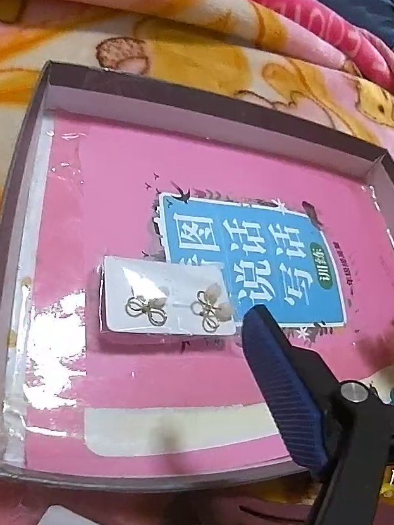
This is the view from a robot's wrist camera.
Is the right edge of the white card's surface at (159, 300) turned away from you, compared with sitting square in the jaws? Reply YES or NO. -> YES
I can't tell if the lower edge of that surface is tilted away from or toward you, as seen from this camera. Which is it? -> Toward.
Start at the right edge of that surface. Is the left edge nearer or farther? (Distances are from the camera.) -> Nearer.
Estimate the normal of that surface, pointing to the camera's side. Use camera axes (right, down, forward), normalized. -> [0.42, -0.48, -0.77]
